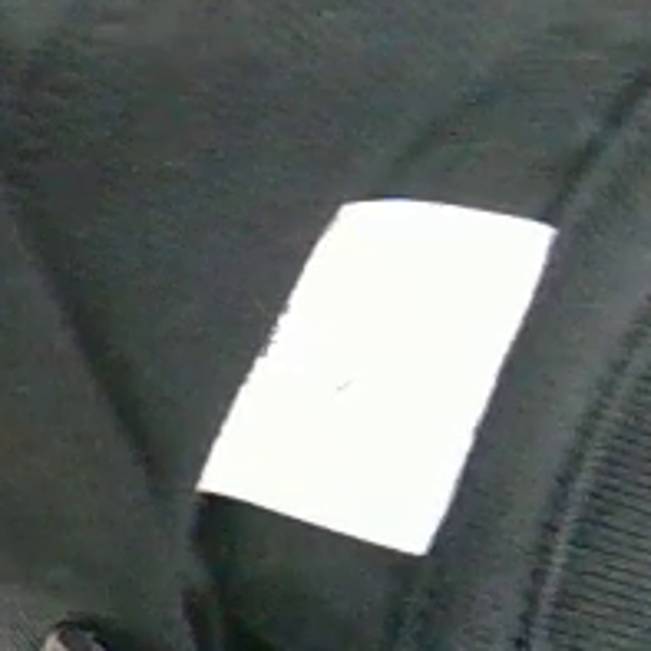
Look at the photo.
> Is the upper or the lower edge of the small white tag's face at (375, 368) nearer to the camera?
the upper edge
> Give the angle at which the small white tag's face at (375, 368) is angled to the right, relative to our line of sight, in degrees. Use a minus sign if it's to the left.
2
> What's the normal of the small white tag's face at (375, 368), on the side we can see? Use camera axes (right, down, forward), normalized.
(0.01, 0.48, -0.87)
